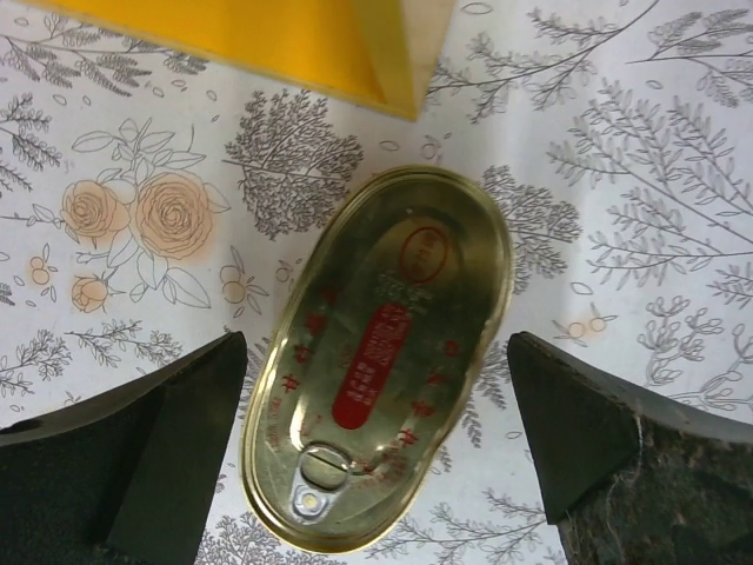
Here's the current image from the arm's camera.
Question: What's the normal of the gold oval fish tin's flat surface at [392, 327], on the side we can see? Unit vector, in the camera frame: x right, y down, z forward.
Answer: [-0.10, 0.01, -0.99]

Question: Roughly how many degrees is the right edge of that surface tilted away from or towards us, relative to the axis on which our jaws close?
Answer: 5 degrees towards us

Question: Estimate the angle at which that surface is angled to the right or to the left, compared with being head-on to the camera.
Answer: 4 degrees to the left

